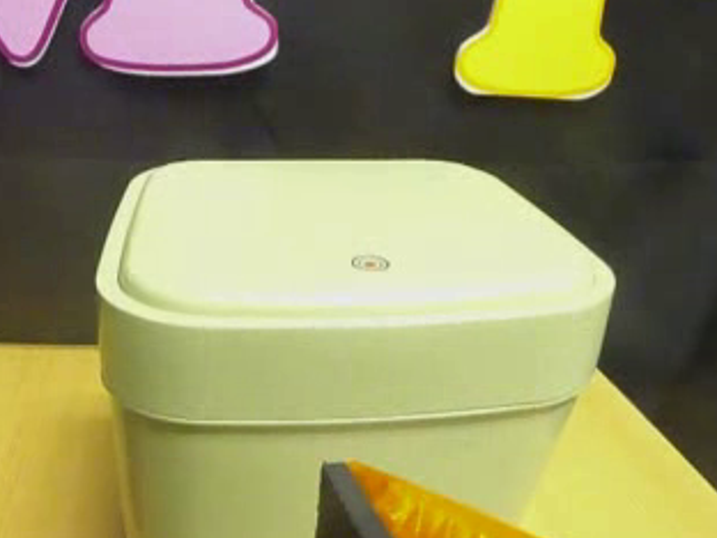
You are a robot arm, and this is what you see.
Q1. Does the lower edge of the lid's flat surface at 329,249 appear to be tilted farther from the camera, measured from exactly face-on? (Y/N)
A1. N

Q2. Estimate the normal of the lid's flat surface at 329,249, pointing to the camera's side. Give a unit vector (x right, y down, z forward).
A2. x=0.07, y=-0.91, z=-0.41

